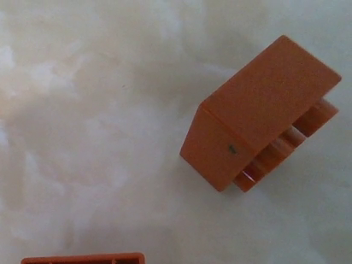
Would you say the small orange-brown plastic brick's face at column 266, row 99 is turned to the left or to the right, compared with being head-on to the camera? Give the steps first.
Normal (right, down, forward): (0.14, -0.44, -0.89)
Result: to the right
